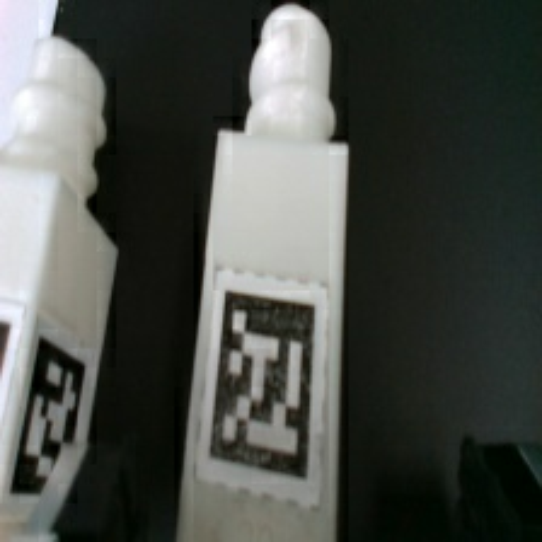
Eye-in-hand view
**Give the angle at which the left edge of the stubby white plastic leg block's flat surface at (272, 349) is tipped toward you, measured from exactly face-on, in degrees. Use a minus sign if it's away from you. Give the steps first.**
Normal (right, down, forward): x=-0.12, y=-0.33, z=-0.94
Result: -7

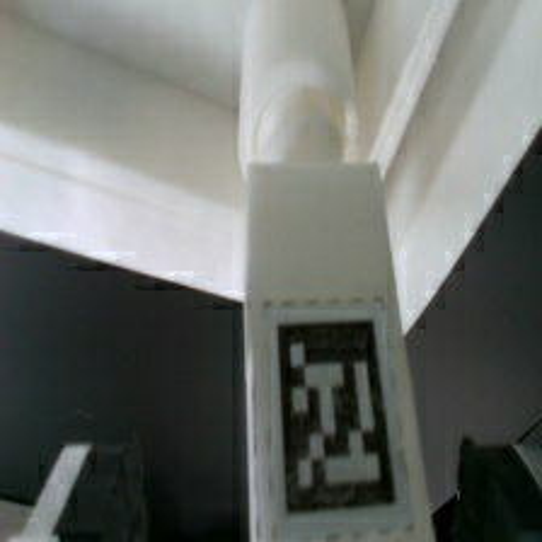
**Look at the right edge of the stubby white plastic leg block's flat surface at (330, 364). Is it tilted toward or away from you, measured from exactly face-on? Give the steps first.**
Normal (right, down, forward): x=0.08, y=-0.45, z=-0.89
Result: Away from me.

